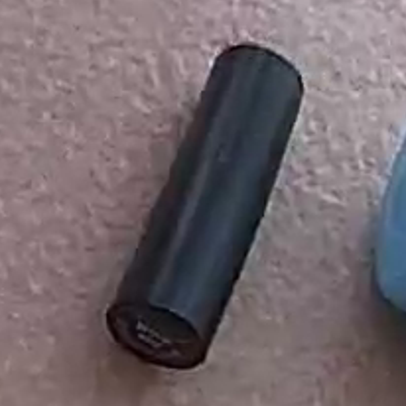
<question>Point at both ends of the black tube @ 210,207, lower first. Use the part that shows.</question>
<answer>148,365 and 265,47</answer>
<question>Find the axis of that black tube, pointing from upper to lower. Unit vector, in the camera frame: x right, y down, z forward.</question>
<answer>[-0.30, 0.78, -0.55]</answer>
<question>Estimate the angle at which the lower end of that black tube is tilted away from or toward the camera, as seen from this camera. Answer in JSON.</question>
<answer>{"direction": "toward", "degrees": 34}</answer>
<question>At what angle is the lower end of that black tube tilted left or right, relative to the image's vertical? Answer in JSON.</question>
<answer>{"direction": "left", "degrees": 20}</answer>
